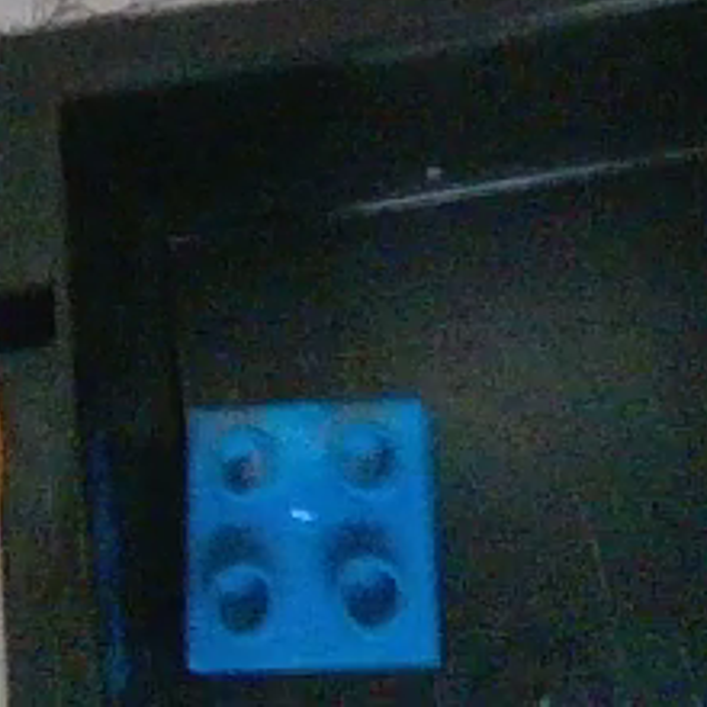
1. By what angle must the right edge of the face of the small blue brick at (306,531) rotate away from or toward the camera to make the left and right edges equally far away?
turn it toward the camera by 1 degree
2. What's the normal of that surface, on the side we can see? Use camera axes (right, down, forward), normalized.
[0.06, -0.09, -0.99]
